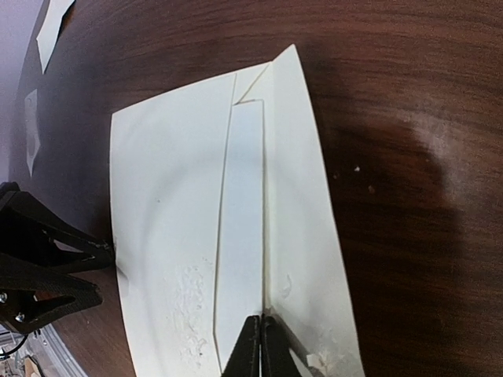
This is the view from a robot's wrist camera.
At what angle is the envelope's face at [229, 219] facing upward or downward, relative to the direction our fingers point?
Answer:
24 degrees upward
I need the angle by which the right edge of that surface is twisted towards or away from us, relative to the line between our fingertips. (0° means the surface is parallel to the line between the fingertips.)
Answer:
30 degrees towards us
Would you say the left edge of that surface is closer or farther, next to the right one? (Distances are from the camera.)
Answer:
farther
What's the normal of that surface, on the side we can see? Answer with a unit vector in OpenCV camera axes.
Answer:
[-0.52, 0.01, -0.86]
